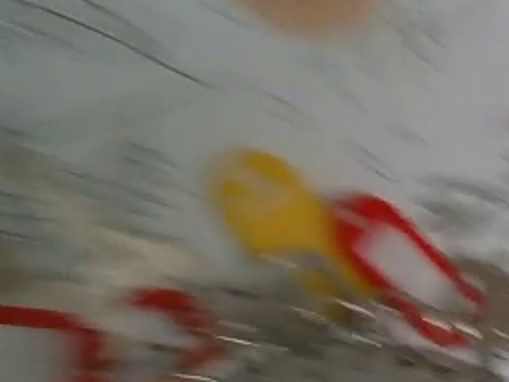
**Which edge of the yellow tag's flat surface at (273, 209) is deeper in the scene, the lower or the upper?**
The upper edge.

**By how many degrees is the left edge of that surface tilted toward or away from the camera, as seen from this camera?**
Toward the camera by 10 degrees.

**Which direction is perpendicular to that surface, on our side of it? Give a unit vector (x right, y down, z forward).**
(0.15, -0.35, -0.93)

